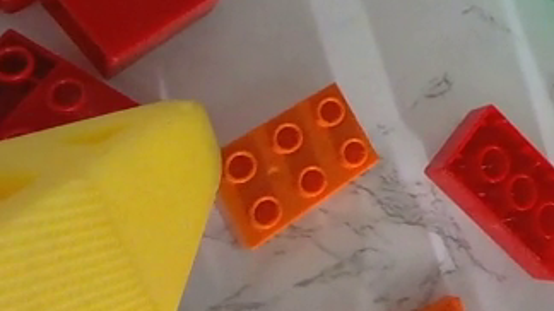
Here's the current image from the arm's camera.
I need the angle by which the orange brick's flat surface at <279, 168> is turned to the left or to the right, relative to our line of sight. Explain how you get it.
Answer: Normal (right, down, forward): x=0.20, y=-0.08, z=-0.98
Result: 12 degrees to the right
